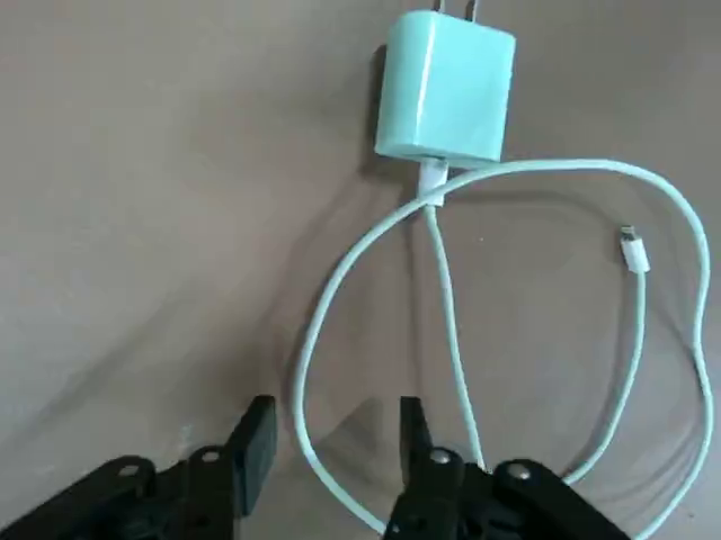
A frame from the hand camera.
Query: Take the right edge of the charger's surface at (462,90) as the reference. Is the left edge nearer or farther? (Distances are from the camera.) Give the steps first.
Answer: Normal (right, down, forward): x=0.22, y=0.13, z=-0.97
Result: nearer
